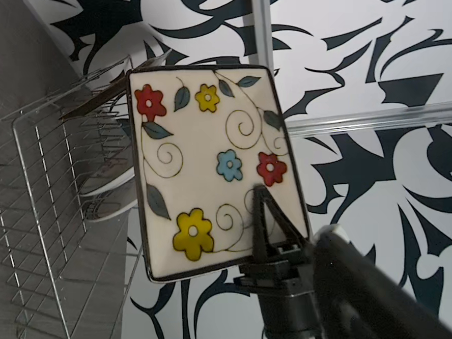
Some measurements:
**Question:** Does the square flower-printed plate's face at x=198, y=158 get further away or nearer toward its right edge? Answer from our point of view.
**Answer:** further away

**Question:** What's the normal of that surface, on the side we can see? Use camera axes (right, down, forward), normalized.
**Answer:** (0.52, -0.10, -0.85)

